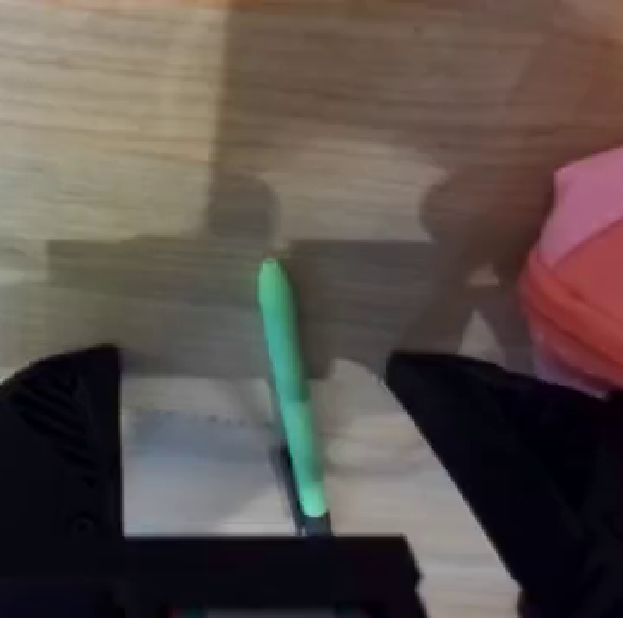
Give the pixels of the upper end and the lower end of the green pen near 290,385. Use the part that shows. 268,258 and 315,521
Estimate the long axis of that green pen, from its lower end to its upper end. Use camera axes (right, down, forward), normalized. [-0.11, -0.81, -0.57]
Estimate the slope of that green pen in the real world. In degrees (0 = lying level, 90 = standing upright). 1°.
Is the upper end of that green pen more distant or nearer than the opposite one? Nearer.
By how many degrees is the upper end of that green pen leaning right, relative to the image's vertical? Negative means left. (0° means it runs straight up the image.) -10
